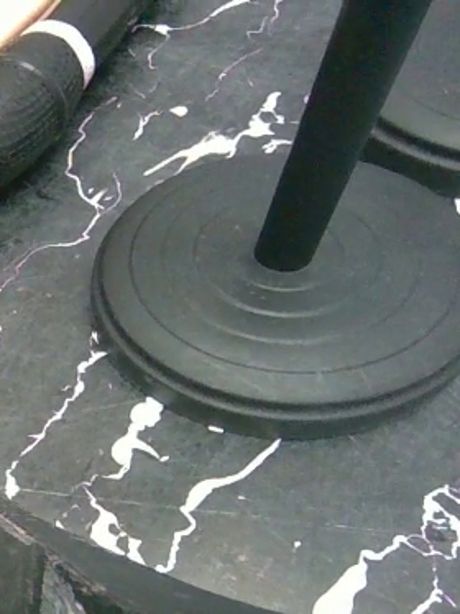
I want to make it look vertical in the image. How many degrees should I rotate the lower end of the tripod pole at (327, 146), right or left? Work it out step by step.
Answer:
Ends: lower (279, 270); upper (387, 0)
Result: turn it 22° right
